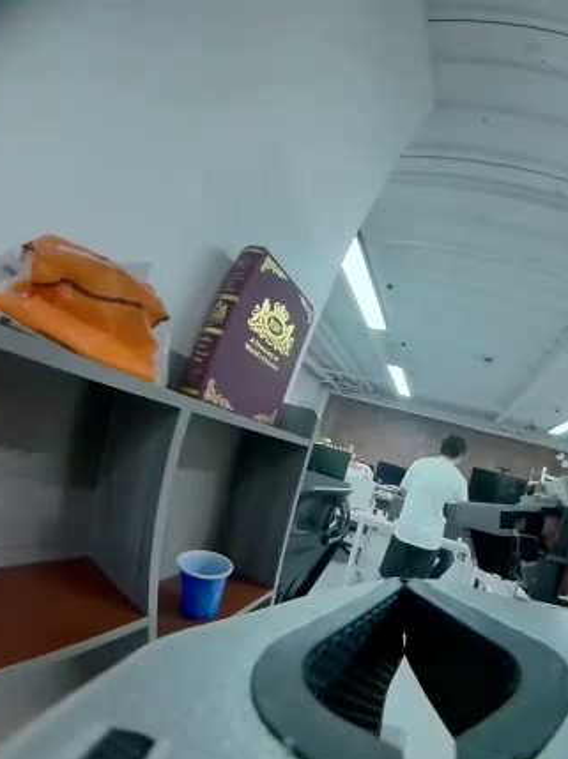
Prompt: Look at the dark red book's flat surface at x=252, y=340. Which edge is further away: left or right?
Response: the right edge

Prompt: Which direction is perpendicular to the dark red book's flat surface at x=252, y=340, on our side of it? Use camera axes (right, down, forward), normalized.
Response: (0.76, 0.11, -0.64)

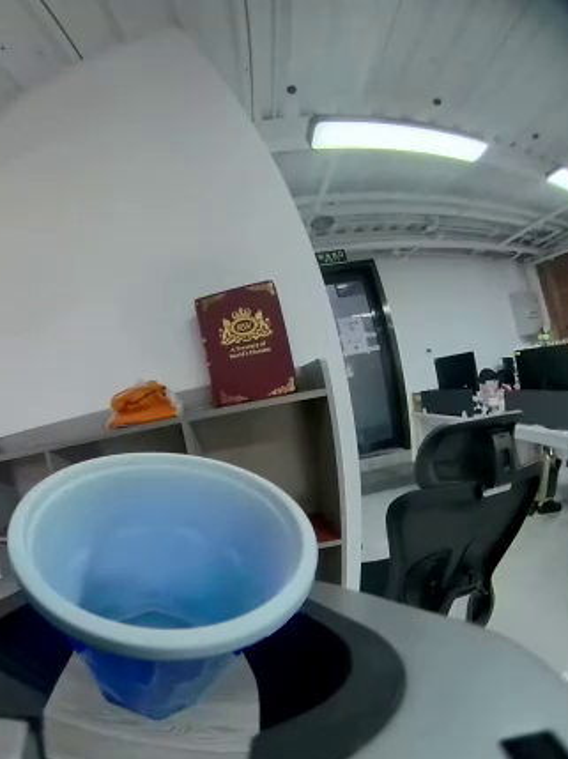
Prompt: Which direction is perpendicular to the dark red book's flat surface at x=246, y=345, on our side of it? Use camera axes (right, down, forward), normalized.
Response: (0.10, -0.09, -0.99)

